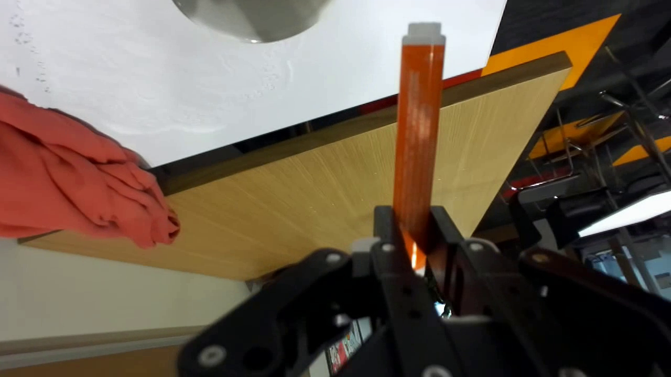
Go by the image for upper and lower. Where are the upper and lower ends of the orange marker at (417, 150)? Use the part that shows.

(423, 23) and (411, 269)

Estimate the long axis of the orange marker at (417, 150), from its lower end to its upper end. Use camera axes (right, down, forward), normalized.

[-0.03, -0.93, -0.37]

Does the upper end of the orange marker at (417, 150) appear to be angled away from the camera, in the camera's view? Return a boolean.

false

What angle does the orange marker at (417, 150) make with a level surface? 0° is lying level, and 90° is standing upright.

46°

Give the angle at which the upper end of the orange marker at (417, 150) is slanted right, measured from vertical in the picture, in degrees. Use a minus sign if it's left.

3

